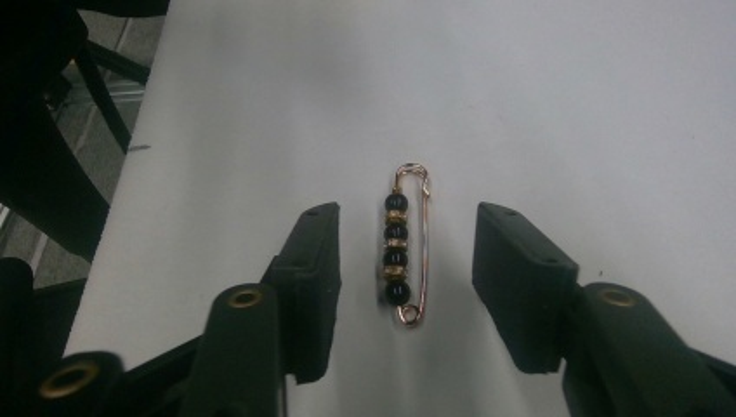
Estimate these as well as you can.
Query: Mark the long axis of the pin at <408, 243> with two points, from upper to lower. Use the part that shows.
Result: <412, 164> and <404, 325>
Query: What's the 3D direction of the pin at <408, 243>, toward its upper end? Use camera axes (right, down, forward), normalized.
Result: x=0.10, y=-0.84, z=0.53
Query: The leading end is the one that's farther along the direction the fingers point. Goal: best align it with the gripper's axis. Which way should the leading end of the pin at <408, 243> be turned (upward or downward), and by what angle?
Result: Turn it 40° downward
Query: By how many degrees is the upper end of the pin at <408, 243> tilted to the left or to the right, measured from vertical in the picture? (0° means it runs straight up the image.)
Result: 3° to the right
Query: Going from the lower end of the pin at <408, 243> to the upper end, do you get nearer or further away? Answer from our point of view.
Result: Further away
